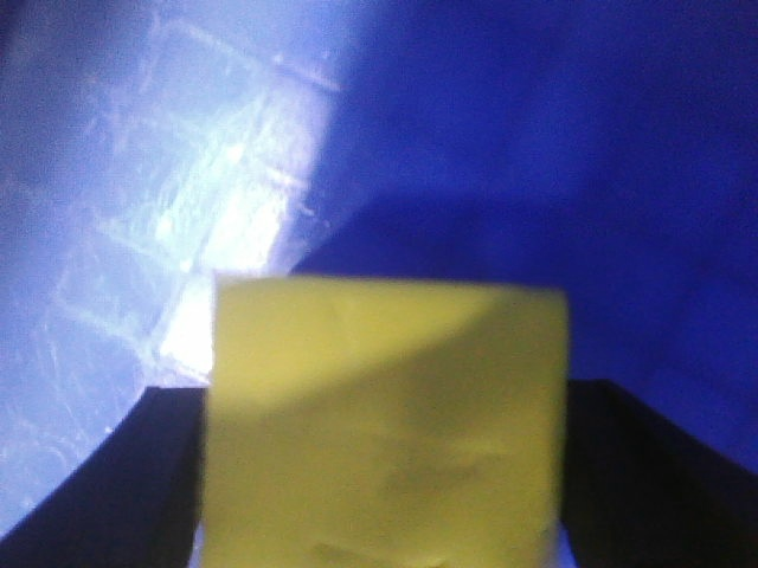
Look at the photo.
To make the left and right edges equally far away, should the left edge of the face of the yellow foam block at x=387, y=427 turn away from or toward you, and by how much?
turn it 3° away from me
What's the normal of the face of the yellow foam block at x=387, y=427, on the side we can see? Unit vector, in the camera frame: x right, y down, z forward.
[0.04, 0.03, -1.00]
